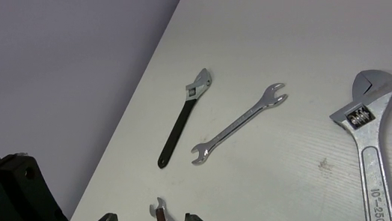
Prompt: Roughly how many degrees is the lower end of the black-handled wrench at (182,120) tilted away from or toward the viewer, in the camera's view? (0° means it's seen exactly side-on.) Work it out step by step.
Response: Ends: lower (160,168); upper (205,68)
Axis, upper to lower (right, down, forward): x=-0.41, y=0.90, z=-0.18
Result: 8 deg toward the viewer

